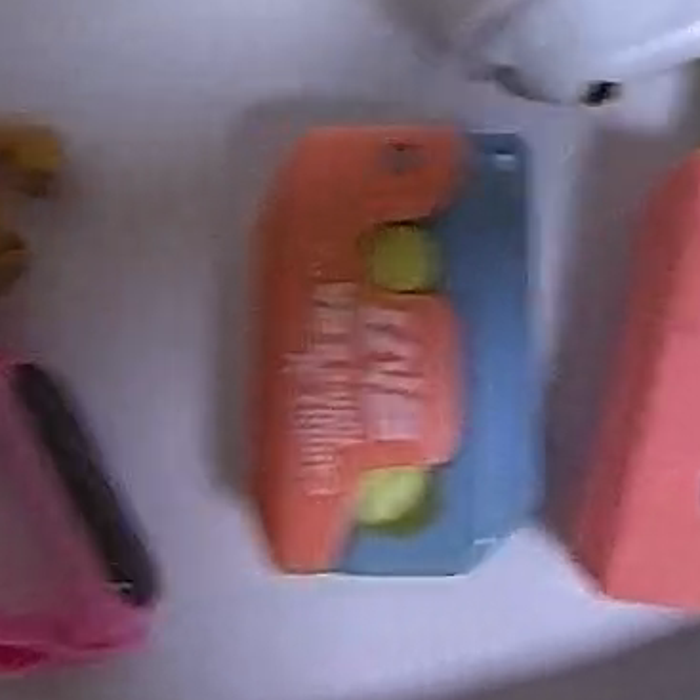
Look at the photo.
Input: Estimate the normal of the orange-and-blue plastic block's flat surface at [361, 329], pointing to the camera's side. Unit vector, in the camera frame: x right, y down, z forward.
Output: [-0.06, 0.02, -1.00]
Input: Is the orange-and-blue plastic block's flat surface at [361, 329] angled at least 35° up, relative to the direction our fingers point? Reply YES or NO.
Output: YES
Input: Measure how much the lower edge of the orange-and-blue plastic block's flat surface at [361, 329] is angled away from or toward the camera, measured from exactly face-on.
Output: 0°.
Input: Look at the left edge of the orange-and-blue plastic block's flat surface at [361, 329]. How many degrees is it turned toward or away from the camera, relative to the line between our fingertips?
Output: Away by 5°.
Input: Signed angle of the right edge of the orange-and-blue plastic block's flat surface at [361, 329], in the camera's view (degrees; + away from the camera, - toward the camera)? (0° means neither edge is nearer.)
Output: -3
